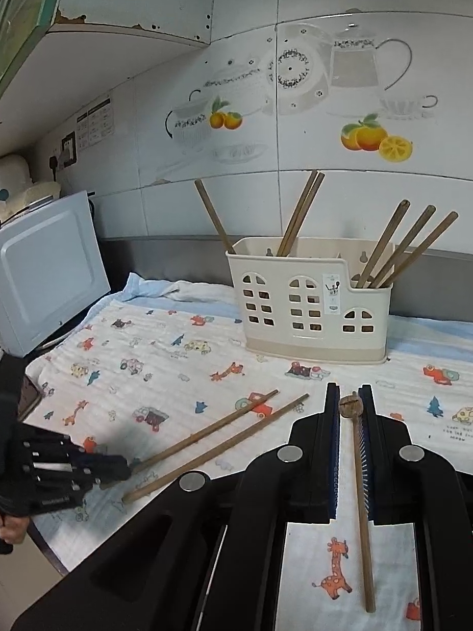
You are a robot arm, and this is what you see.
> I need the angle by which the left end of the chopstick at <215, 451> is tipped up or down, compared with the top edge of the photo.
30° down
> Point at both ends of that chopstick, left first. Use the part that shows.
<122, 502> and <308, 395>
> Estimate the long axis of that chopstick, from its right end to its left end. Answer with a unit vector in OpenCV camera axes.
(-0.88, 0.38, -0.29)
